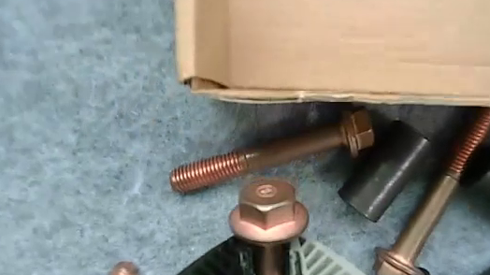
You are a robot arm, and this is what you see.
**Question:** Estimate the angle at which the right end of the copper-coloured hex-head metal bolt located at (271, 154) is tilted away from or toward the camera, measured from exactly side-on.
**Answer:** toward by 7°

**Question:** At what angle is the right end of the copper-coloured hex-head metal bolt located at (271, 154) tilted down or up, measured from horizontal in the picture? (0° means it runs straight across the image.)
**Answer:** up by 15°

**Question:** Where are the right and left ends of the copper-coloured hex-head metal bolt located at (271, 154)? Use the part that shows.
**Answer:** (372, 126) and (170, 181)

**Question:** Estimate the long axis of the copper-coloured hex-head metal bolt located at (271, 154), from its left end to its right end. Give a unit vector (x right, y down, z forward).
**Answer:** (0.95, -0.27, -0.16)

